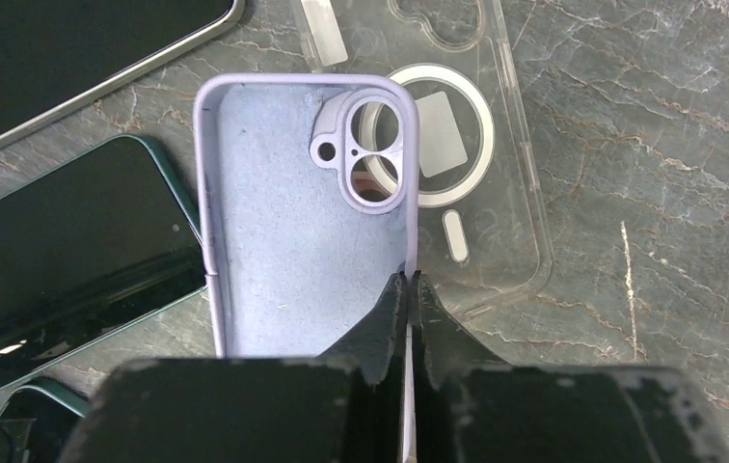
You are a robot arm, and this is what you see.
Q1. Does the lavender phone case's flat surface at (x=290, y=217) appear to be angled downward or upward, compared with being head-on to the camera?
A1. downward

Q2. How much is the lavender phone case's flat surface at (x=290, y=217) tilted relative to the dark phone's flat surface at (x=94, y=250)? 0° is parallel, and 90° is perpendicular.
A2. 8 degrees

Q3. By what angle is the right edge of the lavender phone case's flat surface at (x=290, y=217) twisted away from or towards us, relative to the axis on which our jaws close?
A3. away from us by 2 degrees

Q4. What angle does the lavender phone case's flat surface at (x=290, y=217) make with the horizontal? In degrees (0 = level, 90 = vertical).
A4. 8 degrees

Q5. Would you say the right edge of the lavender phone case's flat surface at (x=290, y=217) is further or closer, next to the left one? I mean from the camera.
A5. closer

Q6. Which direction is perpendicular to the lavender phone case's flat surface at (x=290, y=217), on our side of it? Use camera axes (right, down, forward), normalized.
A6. (-0.08, 0.30, -0.95)

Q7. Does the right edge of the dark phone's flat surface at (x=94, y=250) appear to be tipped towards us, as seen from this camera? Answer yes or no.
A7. yes

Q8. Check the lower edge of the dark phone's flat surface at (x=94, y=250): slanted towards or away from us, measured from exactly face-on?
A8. away from us

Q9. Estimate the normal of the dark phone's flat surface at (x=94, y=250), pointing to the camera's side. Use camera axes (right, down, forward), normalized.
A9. (-0.13, 0.18, -0.98)

